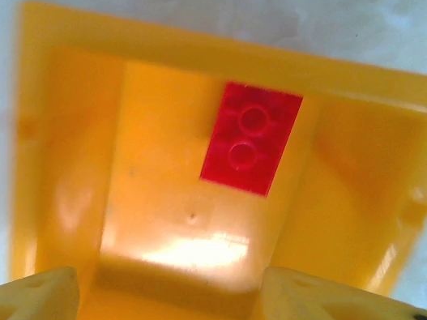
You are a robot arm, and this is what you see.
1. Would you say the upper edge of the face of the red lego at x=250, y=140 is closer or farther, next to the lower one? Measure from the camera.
closer
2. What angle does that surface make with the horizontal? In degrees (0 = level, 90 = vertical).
3°
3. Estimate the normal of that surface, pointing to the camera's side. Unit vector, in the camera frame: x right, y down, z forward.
[-0.05, 0.29, -0.96]
